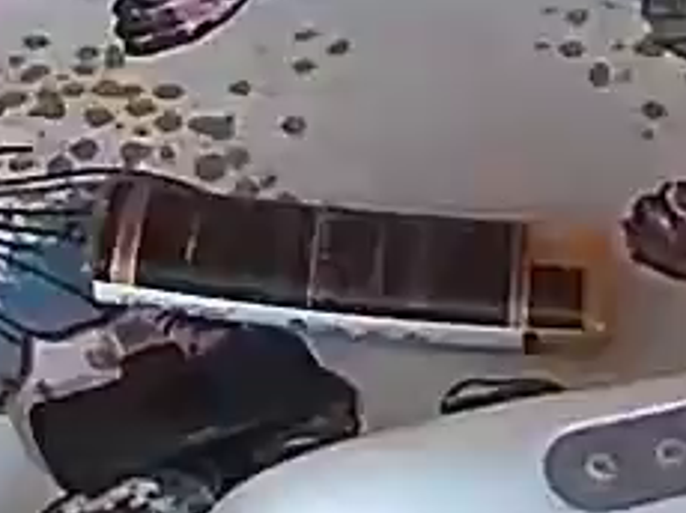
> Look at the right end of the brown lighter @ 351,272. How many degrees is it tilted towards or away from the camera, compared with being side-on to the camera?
Towards by 4 degrees.
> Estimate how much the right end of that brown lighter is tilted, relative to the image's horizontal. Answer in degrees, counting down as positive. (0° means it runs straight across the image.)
6
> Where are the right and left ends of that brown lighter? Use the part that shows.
615,291 and 89,236
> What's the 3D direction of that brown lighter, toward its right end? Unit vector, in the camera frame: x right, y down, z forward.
x=0.99, y=0.10, z=-0.07
